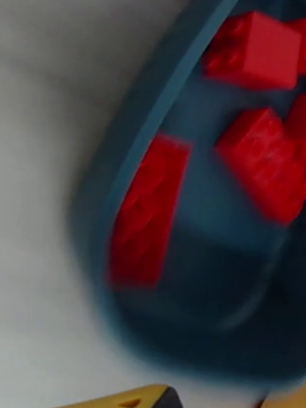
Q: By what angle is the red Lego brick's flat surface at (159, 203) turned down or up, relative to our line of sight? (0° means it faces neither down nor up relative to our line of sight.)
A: 6 degrees down
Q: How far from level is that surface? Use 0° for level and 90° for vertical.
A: 4 degrees
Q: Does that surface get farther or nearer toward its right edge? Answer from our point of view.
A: farther
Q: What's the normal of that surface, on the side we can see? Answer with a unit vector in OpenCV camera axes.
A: (0.54, 0.08, -0.84)
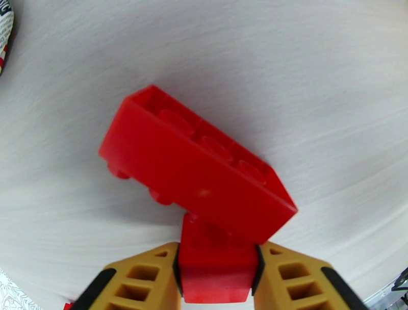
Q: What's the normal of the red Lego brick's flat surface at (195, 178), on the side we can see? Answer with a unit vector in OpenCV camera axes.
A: (0.03, 0.37, -0.93)
